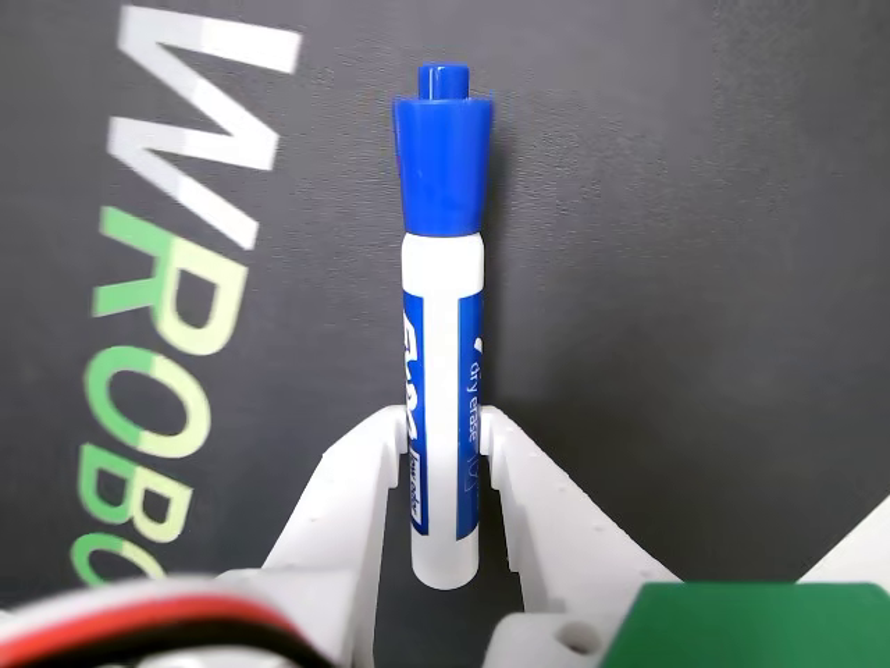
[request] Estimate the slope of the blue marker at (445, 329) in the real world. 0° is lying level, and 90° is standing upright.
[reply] 2 degrees
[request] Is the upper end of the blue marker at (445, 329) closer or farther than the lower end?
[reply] closer
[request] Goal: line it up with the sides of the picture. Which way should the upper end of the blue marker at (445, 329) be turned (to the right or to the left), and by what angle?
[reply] 0 degrees
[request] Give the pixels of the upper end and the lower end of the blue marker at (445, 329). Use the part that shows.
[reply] (444, 64) and (446, 587)
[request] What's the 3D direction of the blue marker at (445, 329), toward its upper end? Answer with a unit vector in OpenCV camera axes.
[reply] x=0.00, y=-0.93, z=-0.37
